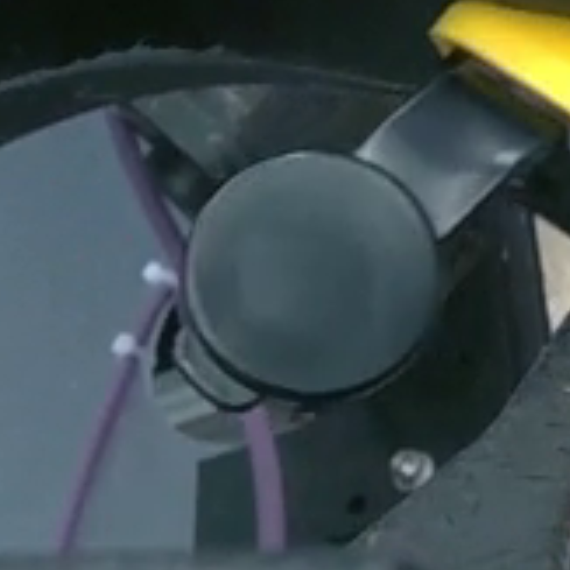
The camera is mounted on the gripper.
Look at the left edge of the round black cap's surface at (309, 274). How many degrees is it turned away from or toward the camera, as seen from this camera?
1° toward the camera.
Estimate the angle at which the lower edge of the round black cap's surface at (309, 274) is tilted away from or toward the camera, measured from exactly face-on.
8° toward the camera.
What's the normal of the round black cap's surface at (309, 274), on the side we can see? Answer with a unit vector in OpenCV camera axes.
[0.00, -0.14, -0.99]
